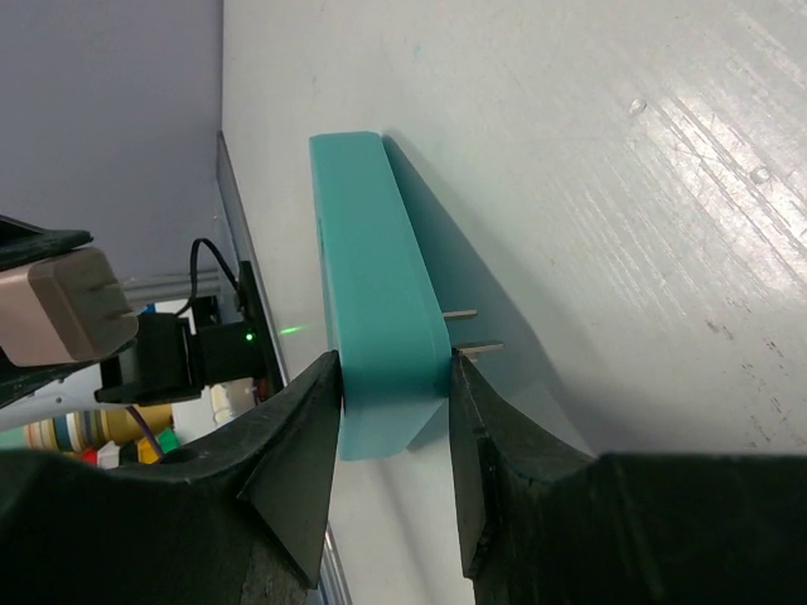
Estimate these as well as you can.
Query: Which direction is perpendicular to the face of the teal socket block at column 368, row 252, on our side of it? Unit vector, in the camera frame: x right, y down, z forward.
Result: [0.04, -0.69, -0.72]
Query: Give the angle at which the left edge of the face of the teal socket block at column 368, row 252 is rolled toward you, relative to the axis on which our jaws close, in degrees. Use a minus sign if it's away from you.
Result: 3
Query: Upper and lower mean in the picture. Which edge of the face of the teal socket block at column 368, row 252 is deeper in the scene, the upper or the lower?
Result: Upper.
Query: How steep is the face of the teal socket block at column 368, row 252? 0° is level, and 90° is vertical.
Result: 80 degrees.
